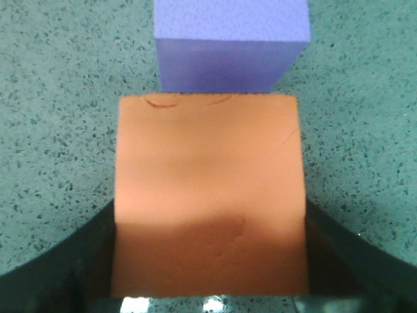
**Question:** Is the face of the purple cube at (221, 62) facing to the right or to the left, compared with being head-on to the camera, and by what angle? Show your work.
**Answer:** Normal (right, down, forward): [0.00, 0.99, -0.12]
Result: Right by 1°

